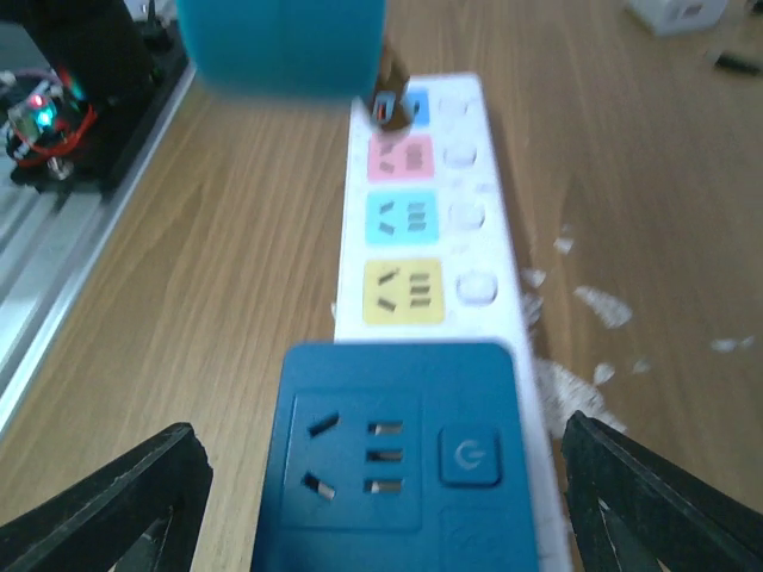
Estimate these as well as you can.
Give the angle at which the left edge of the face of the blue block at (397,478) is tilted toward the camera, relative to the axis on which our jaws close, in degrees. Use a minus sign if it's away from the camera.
-3

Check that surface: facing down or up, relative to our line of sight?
Up.

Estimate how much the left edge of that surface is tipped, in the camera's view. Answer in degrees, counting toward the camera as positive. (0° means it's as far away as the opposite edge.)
-2

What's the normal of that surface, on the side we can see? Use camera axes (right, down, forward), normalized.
(-0.07, -0.54, -0.84)

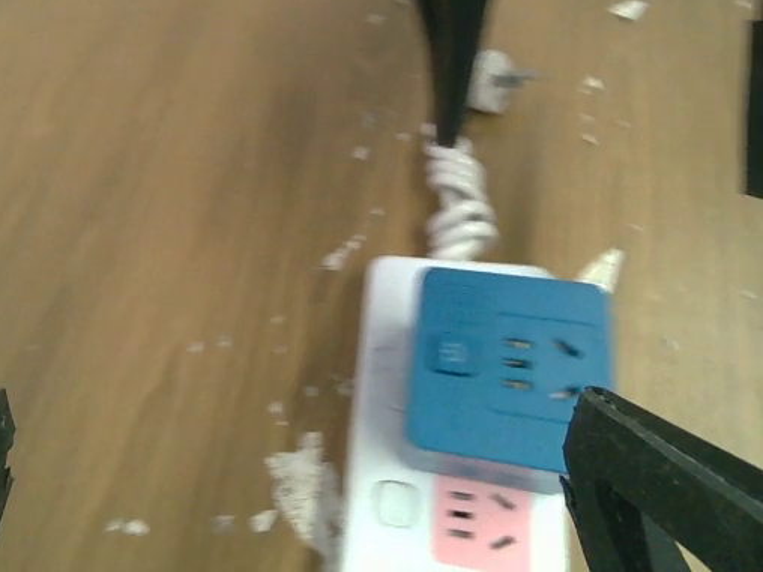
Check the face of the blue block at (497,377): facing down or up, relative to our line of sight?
Up.

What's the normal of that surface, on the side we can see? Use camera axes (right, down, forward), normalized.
(-0.02, -0.38, -0.93)

